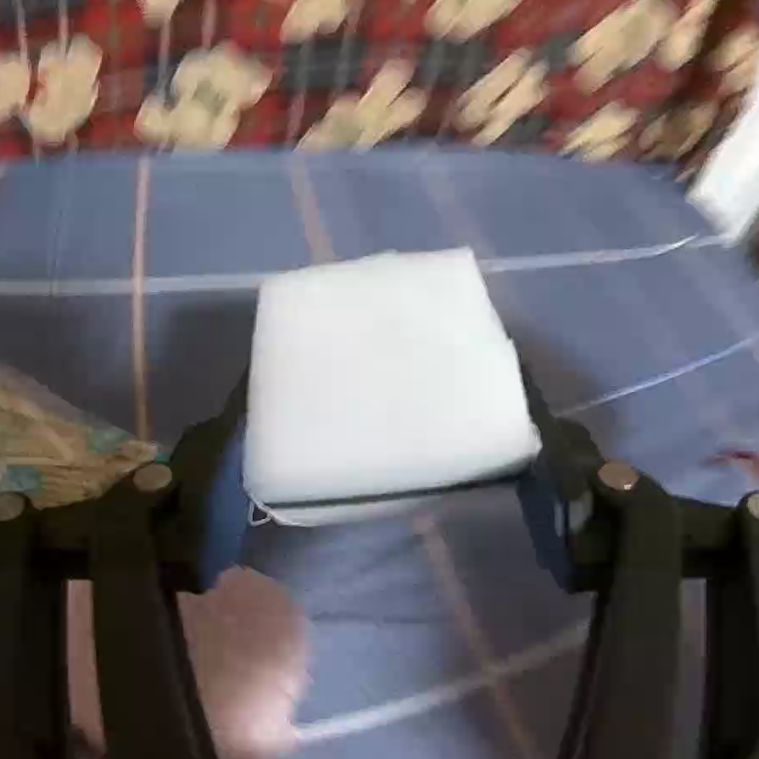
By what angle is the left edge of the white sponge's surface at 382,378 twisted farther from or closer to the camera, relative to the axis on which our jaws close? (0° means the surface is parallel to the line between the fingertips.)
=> Farther from the camera by 6°
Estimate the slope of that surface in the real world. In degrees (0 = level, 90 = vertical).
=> 19°
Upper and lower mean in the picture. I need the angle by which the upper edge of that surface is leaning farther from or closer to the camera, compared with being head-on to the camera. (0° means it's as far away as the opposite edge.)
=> Farther from the camera by 33°
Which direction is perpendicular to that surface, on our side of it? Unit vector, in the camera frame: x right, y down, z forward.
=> x=-0.10, y=-0.54, z=-0.83
